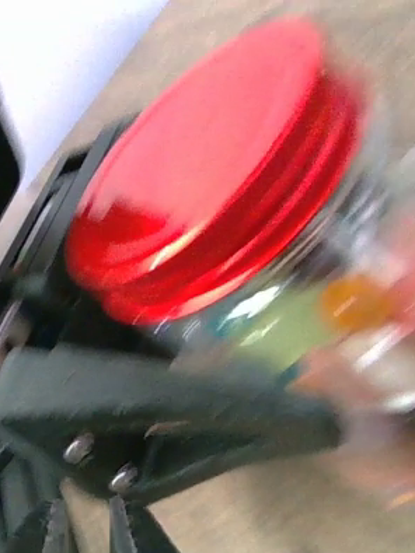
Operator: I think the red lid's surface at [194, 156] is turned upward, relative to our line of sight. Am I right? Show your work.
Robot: Normal (right, down, forward): x=-0.62, y=-0.53, z=-0.58
Result: Yes.
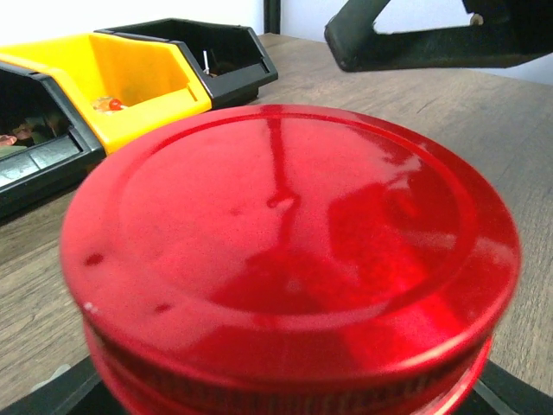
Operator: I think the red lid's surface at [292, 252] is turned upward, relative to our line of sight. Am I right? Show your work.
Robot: Normal (right, down, forward): x=0.05, y=-0.72, z=-0.70
Result: Yes.
